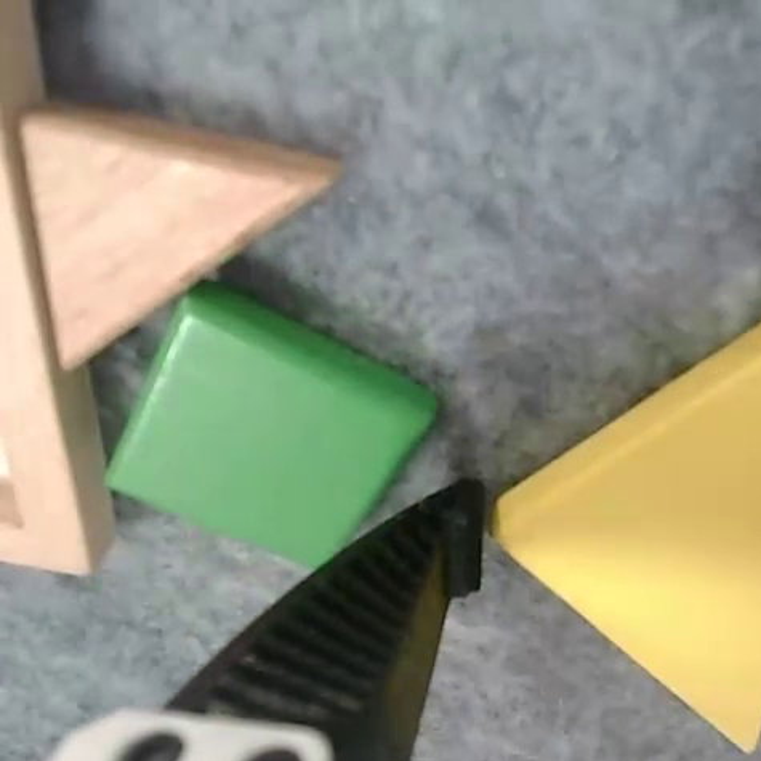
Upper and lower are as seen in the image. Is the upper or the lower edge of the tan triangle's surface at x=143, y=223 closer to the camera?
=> Upper
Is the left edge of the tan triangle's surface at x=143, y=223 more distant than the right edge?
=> Yes
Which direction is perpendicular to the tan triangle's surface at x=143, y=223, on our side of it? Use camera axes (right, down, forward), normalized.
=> [-0.23, 0.51, -0.83]
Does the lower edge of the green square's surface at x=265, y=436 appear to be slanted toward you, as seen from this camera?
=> No
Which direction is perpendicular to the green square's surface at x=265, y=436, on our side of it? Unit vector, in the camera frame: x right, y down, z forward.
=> [-0.23, 0.52, -0.82]
